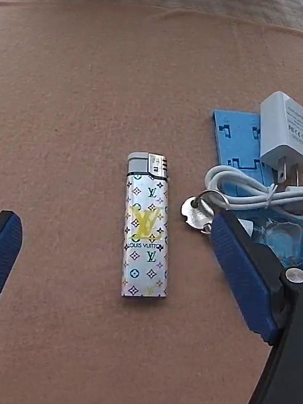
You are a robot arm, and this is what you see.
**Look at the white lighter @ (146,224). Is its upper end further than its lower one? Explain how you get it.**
Ends: upper (147,152); lower (143,296)
Axis, lower to upper (right, down, forward): x=0.00, y=-0.94, z=0.35
Result: yes

